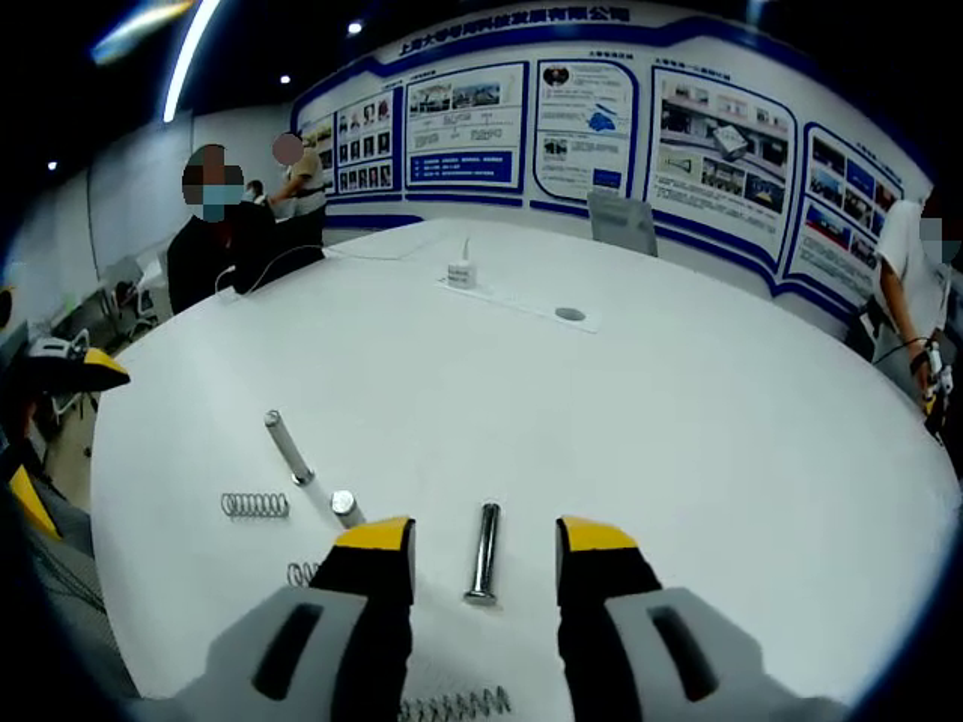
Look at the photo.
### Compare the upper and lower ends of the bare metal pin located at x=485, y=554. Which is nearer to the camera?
Lower.

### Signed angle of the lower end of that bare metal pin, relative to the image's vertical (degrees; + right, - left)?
-7

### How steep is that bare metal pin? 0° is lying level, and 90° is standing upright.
7 degrees.

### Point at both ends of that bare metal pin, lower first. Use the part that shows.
x=479, y=605 and x=491, y=502

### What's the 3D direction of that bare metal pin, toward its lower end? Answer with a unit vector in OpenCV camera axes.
[-0.11, 0.45, -0.89]

